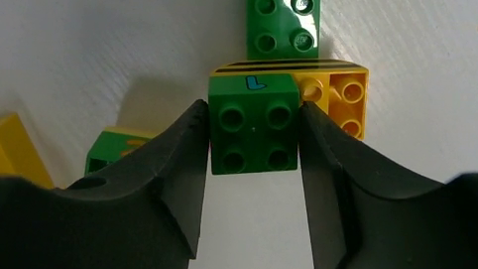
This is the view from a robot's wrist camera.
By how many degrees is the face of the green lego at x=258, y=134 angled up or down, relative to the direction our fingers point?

36 deg up

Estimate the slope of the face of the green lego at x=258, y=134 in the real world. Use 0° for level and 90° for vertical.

5 deg

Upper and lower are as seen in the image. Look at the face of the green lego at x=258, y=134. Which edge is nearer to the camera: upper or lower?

upper

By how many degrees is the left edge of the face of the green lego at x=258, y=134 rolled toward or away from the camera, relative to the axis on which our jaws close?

1 deg toward

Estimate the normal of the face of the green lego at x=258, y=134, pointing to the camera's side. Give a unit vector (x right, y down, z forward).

(-0.02, 0.42, -0.91)

